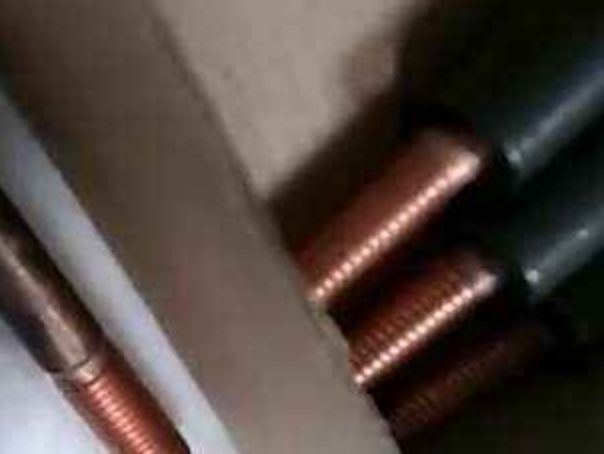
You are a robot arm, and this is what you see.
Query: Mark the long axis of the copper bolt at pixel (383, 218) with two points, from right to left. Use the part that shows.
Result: (467, 139) and (306, 291)
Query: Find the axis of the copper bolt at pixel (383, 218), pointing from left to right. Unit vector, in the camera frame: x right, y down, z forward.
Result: (0.70, -0.71, 0.02)
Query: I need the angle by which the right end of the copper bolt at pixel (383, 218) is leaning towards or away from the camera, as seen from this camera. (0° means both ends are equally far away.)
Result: Away by 4 degrees.
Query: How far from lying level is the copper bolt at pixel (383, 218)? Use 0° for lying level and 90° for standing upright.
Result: 13 degrees.
